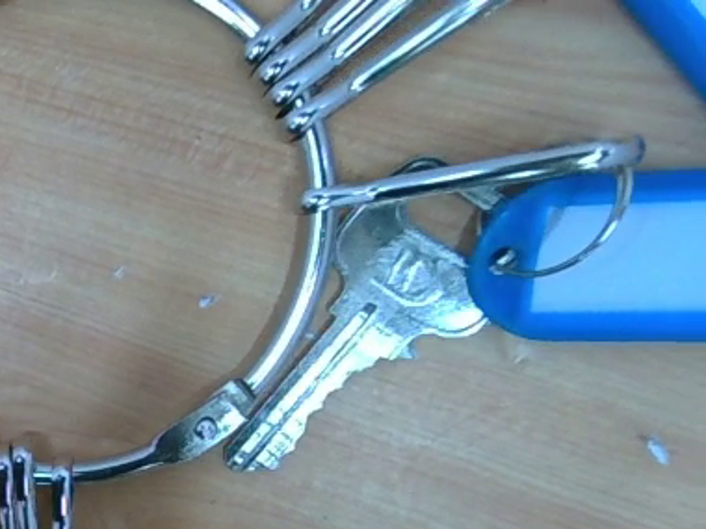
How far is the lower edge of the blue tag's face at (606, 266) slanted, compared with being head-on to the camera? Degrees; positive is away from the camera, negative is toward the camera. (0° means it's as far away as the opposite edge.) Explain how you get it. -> Normal (right, down, forward): [0.16, -0.01, -0.99]
Result: 0
